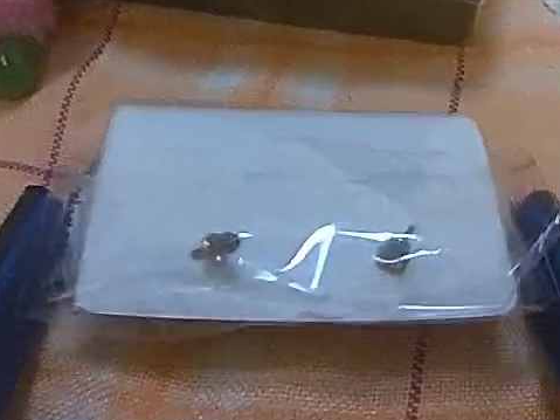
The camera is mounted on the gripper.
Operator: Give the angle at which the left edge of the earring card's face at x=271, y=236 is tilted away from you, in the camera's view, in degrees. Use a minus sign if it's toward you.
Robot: 7
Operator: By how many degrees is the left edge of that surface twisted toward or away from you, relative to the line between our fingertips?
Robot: 5 deg away
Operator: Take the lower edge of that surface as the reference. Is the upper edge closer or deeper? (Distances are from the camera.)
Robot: deeper
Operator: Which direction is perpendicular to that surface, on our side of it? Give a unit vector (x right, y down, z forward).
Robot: [-0.09, -0.55, -0.83]
